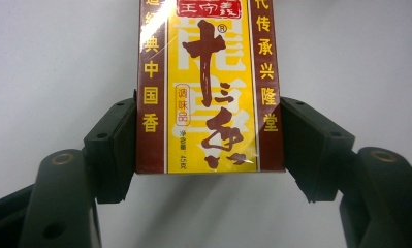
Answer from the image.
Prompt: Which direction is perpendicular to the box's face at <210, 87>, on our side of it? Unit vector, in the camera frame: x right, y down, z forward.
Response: [0.11, -0.15, -0.98]

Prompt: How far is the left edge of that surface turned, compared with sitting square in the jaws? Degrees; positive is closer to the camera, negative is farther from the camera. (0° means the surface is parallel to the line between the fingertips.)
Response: 3

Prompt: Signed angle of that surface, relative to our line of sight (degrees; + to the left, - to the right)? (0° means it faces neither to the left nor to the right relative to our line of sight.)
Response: -8

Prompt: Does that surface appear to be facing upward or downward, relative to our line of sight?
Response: up

